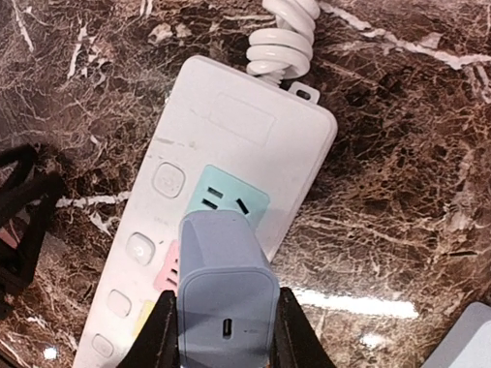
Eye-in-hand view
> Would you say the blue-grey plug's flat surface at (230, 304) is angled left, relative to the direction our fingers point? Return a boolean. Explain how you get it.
Normal (right, down, forward): [0.19, 0.20, -0.96]
Fingers: [-0.05, -0.55, 0.83]
Result: false
